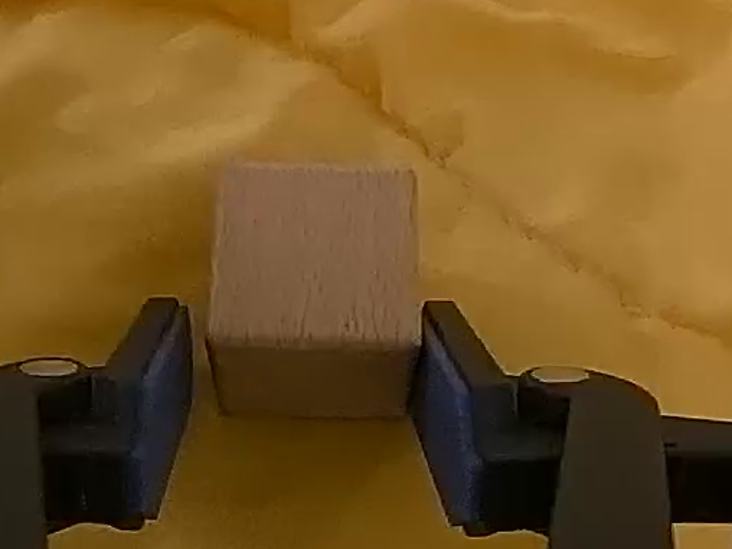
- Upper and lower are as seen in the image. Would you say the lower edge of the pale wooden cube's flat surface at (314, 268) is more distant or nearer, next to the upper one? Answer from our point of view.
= nearer
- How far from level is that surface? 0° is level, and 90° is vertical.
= 1°
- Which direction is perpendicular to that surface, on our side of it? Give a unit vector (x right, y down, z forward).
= x=0.04, y=-0.48, z=-0.87
